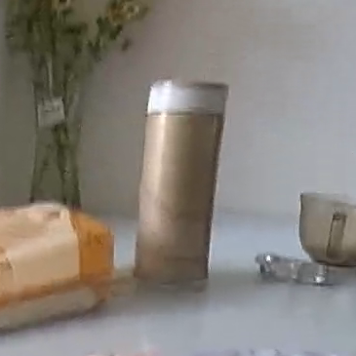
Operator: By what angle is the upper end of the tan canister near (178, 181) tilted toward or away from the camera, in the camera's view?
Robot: 4 deg toward
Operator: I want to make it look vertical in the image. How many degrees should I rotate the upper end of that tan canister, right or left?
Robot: turn it 4 deg left
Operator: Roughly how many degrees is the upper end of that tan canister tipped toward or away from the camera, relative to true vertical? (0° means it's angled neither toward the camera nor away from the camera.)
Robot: 1 deg away
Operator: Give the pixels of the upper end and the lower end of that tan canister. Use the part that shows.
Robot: (188, 80) and (172, 284)
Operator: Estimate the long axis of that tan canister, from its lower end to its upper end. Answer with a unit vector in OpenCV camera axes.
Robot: x=0.03, y=-1.00, z=-0.07
